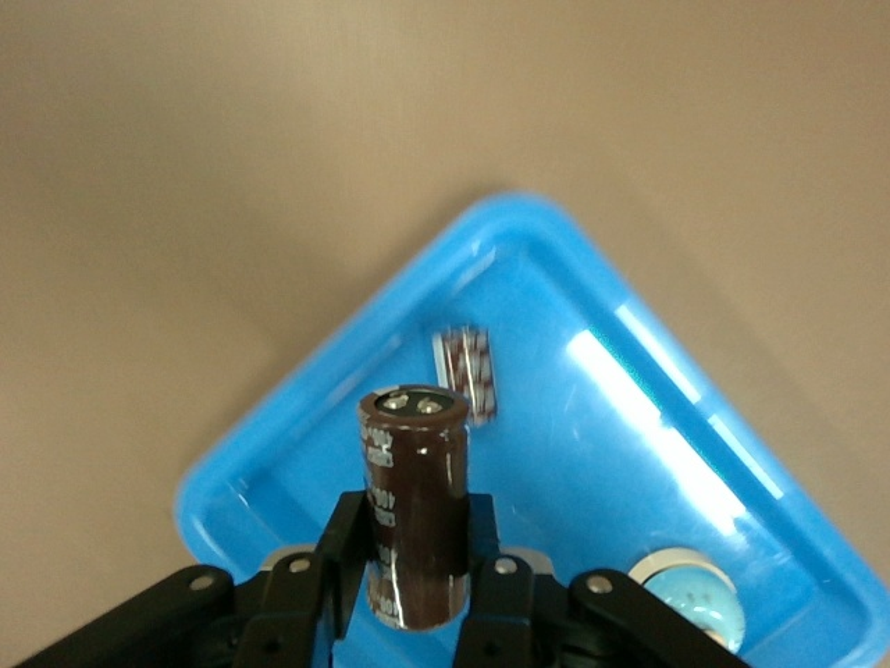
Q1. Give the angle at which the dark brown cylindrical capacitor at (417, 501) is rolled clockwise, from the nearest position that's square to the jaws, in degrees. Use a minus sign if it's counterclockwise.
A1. 2

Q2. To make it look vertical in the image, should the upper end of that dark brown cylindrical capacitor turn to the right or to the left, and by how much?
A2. 0°.

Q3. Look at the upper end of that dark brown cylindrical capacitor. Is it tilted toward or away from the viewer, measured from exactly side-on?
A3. Toward.

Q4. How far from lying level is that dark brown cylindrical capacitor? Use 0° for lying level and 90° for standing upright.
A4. 4°.

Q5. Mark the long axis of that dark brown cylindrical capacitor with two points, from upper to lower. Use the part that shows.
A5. (416, 386) and (418, 629)

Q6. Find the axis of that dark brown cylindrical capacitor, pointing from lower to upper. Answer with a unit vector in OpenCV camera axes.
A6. [0.01, -0.98, -0.20]

